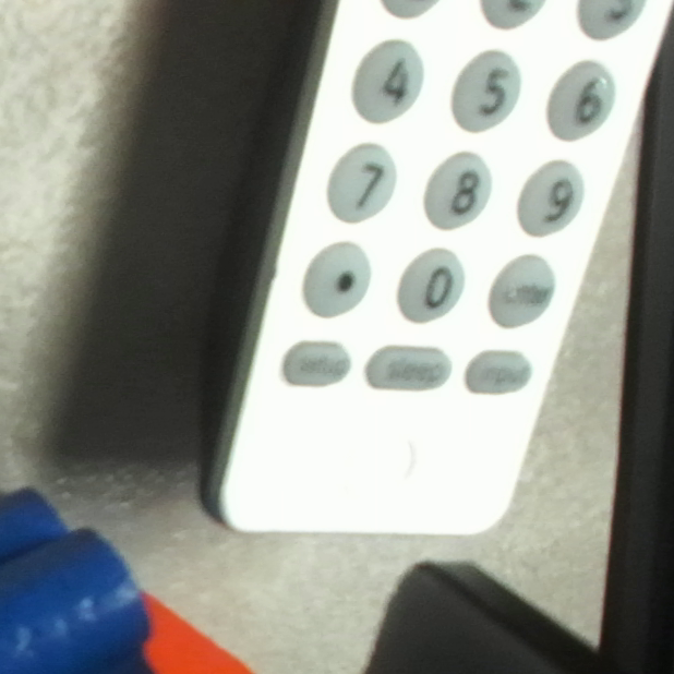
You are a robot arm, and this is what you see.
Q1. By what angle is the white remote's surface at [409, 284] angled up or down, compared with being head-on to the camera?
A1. Down by 10 degrees.

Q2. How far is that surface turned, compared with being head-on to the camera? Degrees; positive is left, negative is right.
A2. -42

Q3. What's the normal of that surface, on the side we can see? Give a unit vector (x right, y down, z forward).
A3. [0.64, 0.16, -0.75]

